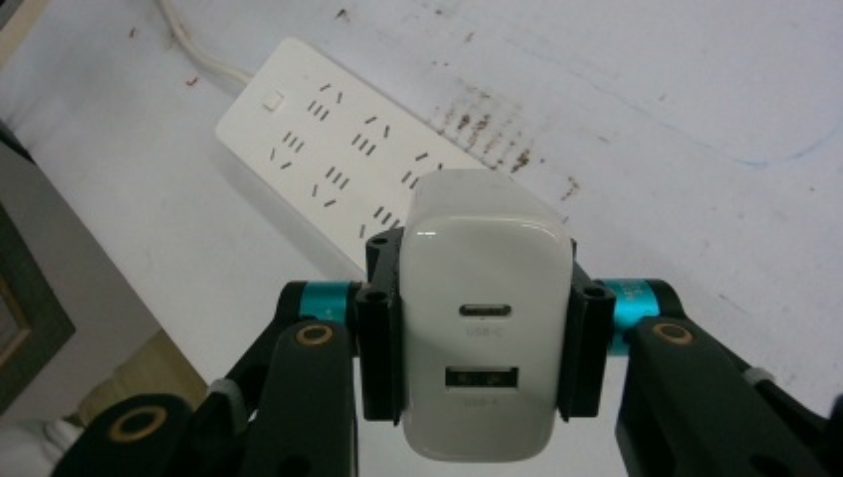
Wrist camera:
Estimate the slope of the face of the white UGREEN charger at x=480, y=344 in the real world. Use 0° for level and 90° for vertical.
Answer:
32°
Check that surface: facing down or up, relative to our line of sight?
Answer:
down
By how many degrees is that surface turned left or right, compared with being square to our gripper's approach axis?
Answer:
2° left
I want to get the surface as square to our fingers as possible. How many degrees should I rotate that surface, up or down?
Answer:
turn it 1° down
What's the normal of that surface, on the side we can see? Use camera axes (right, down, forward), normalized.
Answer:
x=-0.03, y=0.28, z=-0.96
